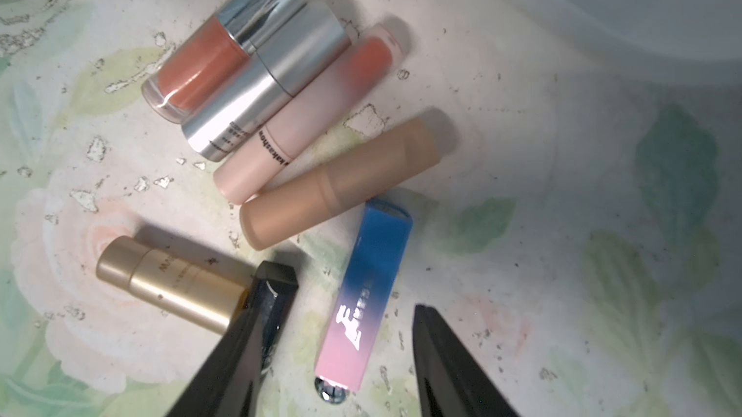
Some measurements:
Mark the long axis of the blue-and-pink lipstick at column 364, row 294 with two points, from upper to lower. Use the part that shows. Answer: column 393, row 203 and column 329, row 403
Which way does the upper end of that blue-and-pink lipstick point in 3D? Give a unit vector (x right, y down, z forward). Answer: x=0.33, y=-0.92, z=-0.23
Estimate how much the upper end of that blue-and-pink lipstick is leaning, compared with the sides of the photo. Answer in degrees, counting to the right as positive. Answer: 18
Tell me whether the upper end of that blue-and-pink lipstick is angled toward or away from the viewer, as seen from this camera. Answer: Toward.
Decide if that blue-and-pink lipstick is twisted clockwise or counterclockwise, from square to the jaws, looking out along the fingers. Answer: CW.
